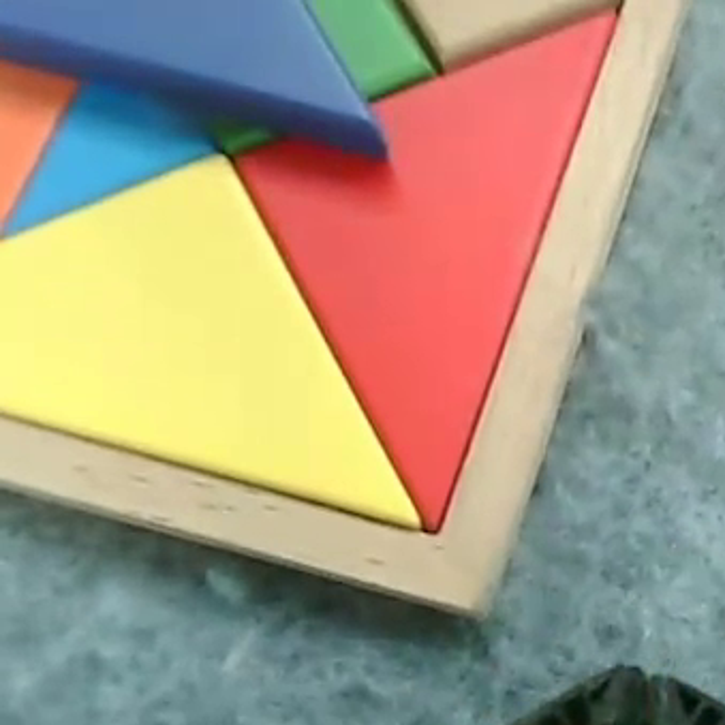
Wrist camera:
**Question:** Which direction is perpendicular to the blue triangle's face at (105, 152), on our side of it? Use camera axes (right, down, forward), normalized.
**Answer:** (-0.22, -0.39, -0.89)

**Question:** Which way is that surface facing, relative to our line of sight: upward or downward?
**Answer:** up

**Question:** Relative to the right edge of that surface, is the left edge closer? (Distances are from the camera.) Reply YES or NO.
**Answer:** NO

